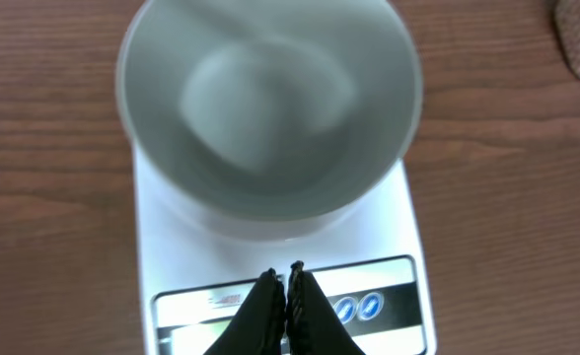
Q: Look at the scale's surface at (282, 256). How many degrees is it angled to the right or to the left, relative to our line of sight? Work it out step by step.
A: Normal (right, down, forward): [0.10, -0.14, -0.98]
Result: right by 5°
